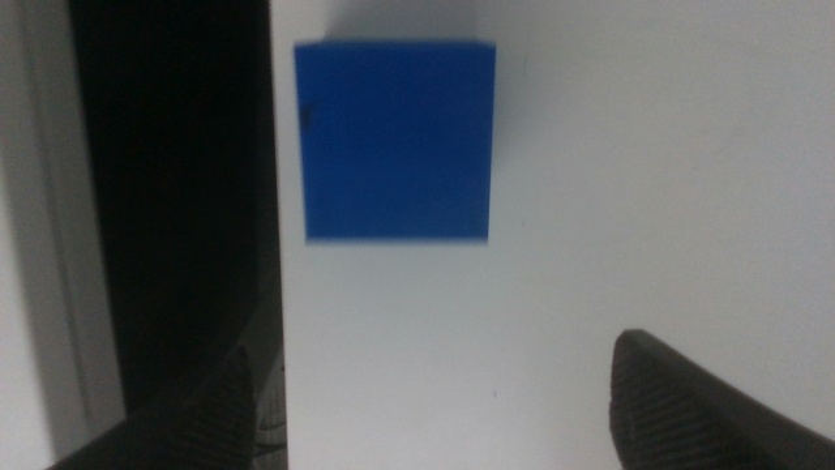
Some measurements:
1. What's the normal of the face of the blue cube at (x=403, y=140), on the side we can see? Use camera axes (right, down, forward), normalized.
x=-0.02, y=0.26, z=-0.96
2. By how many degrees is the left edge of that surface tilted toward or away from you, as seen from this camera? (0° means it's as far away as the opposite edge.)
Away from me by 2 degrees
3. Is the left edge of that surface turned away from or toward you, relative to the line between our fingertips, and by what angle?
Away from me by 1 degree
